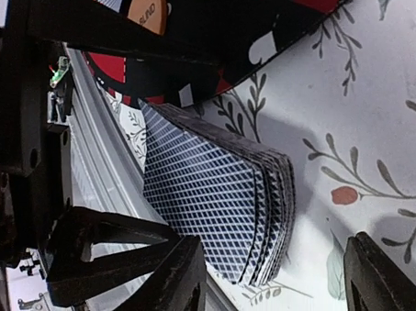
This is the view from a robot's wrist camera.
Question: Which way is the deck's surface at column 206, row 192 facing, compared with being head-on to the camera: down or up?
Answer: down

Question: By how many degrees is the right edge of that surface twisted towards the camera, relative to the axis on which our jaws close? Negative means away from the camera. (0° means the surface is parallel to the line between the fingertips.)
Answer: 38

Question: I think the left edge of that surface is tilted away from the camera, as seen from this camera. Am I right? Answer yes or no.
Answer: yes

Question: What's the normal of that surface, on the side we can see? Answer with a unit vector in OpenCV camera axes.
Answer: [-0.76, 0.23, -0.61]

